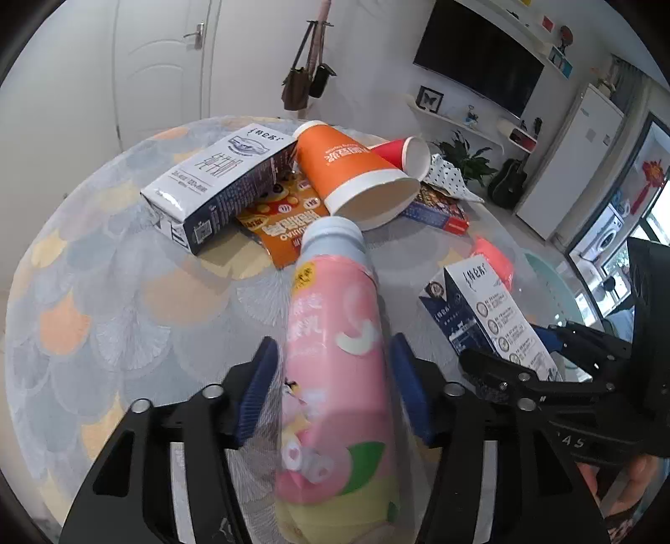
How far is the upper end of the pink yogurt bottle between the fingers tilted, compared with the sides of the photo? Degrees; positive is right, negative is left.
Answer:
-3
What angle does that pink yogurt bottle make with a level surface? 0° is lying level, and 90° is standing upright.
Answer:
3 deg
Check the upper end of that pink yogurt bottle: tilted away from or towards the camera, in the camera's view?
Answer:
away
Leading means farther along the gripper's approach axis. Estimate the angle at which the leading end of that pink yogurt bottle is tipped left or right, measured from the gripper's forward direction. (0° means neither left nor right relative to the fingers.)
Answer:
left by 3 deg
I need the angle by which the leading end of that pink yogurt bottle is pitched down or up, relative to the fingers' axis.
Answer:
up by 36 deg
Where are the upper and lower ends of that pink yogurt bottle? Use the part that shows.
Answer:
(327, 217) and (345, 543)
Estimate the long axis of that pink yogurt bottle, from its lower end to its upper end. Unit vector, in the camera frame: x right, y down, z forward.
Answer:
x=-0.05, y=-0.77, z=0.64
